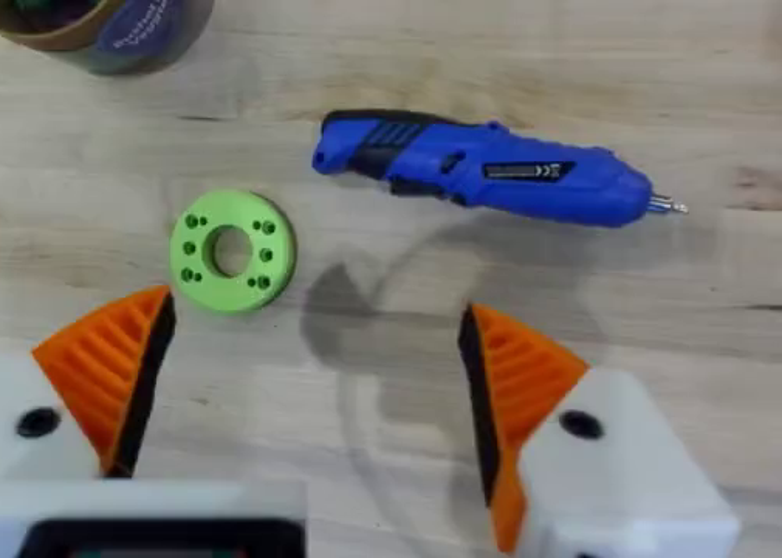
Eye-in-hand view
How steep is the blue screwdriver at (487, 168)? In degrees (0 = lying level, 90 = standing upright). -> 4°.
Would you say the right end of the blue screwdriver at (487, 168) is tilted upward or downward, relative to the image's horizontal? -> Down.
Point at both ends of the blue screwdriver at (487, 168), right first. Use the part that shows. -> (687, 210) and (319, 133)
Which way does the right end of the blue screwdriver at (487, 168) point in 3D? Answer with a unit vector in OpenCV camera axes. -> [0.96, 0.27, -0.11]
